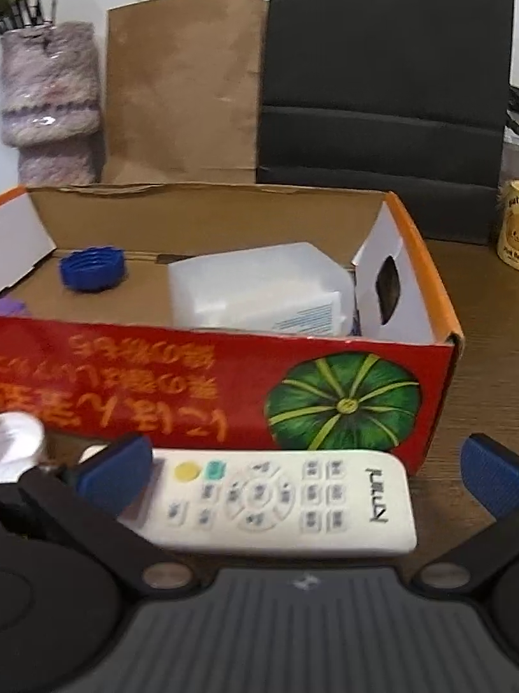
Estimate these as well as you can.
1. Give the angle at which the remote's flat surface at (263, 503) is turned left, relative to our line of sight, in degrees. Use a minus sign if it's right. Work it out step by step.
Normal (right, down, forward): [-0.10, -0.82, -0.57]
Result: 8
